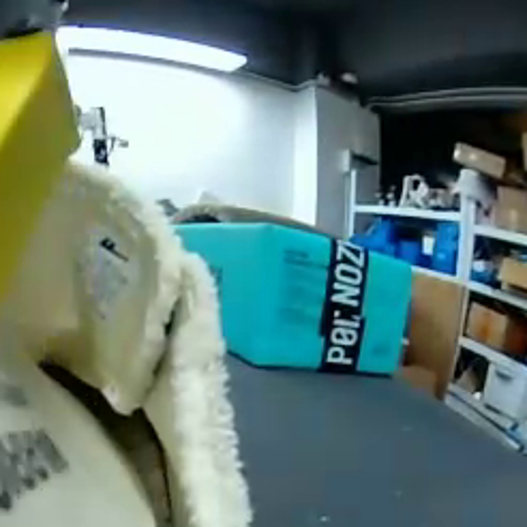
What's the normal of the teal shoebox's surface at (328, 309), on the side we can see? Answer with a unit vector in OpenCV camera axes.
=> [0.52, 0.08, -0.85]
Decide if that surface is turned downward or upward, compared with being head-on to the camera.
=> downward
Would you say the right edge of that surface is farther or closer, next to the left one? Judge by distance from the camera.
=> farther
